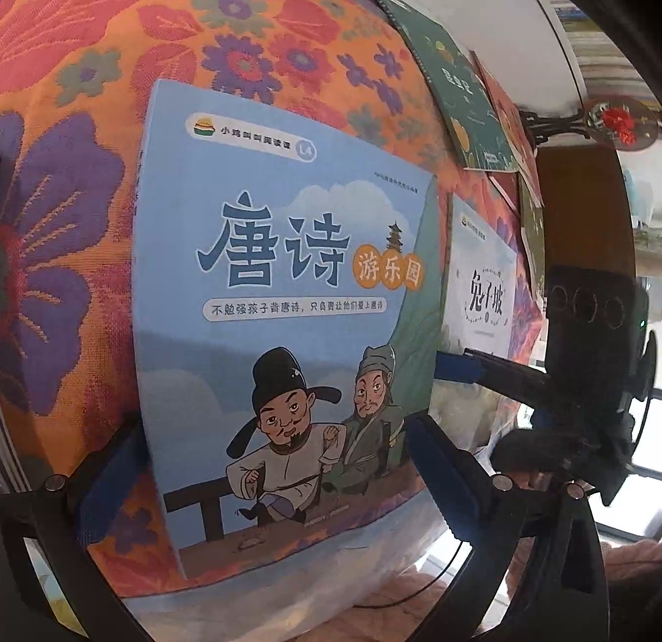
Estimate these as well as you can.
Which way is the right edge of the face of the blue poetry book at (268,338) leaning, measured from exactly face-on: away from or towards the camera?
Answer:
away
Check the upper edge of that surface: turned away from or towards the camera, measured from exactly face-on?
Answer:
towards
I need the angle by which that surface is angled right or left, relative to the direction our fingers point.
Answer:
30 degrees right
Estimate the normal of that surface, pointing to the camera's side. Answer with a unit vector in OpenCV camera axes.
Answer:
[0.65, 0.11, -0.75]
